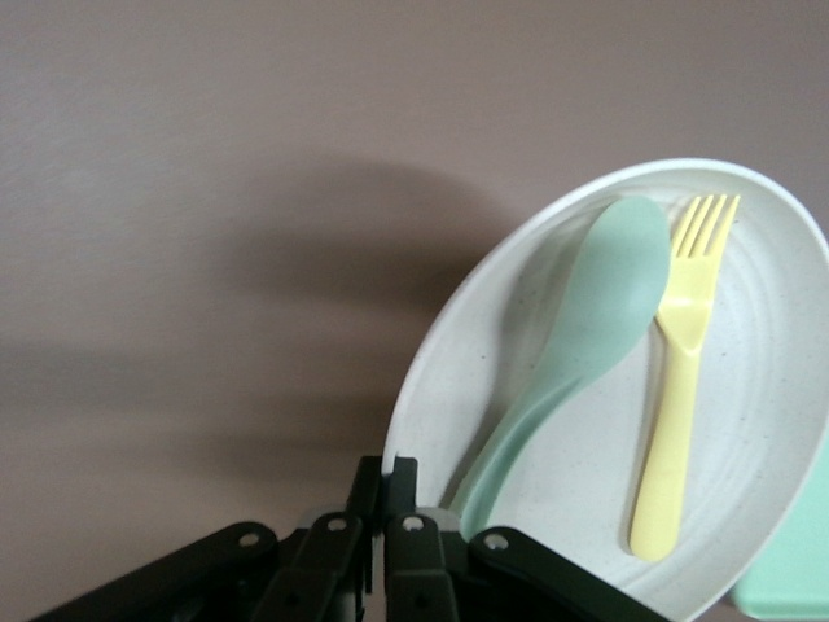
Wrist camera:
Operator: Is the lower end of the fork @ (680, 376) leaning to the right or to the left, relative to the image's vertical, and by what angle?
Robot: 8° left.
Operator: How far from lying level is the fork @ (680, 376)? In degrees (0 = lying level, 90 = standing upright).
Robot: 5°.
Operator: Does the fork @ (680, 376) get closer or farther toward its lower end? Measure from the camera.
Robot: Farther.
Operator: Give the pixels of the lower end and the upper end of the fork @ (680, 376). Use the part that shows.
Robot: (654, 563) and (703, 194)
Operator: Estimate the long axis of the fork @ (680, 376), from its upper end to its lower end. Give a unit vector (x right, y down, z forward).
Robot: [0.04, 0.96, 0.29]
